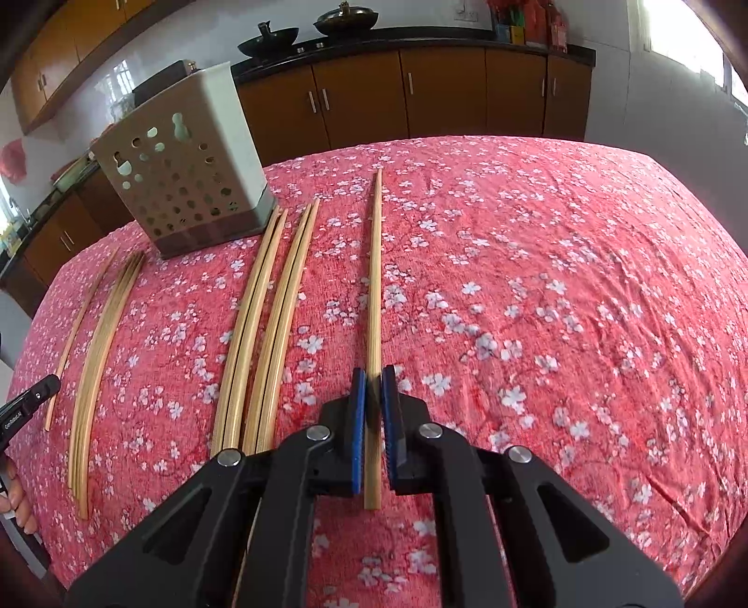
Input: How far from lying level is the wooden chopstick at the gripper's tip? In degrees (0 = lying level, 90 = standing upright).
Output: 0 degrees
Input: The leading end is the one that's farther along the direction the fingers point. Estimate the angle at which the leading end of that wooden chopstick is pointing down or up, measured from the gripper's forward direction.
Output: 37 degrees up
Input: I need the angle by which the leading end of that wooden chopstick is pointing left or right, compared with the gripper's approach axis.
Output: 1 degree right
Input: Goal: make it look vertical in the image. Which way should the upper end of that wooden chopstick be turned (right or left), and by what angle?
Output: Turn it 1 degree left
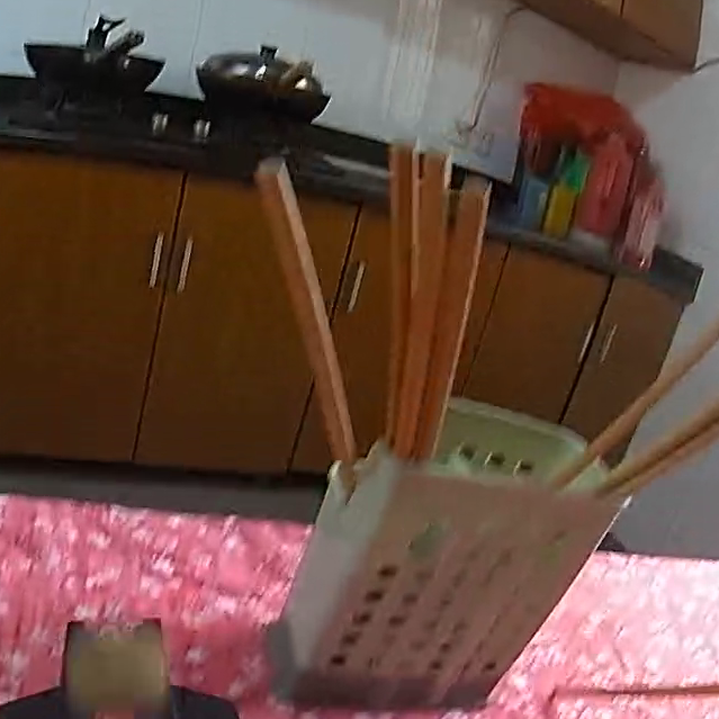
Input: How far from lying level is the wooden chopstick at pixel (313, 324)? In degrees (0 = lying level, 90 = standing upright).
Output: 54 degrees
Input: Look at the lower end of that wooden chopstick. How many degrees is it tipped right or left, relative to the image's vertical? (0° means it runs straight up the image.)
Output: 14 degrees right
